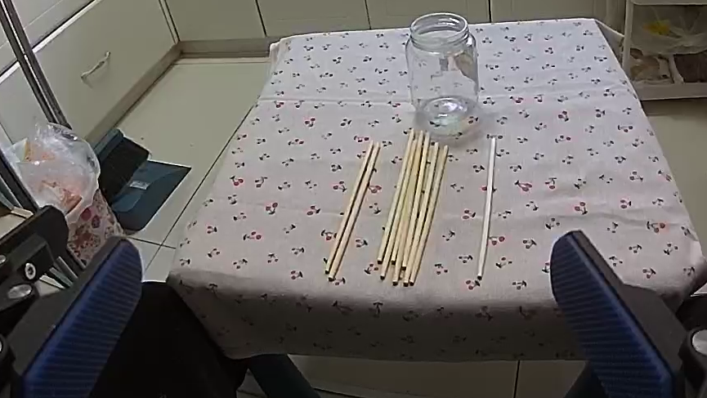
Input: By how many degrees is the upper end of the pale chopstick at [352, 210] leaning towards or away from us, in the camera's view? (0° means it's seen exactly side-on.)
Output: Away by 42 degrees
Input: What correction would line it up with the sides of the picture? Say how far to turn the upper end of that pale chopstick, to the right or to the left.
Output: Turn it left by 19 degrees
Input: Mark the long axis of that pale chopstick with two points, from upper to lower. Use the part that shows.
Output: [376, 141] and [328, 278]
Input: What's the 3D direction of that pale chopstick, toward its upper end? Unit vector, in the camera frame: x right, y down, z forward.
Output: (0.24, -0.70, 0.68)
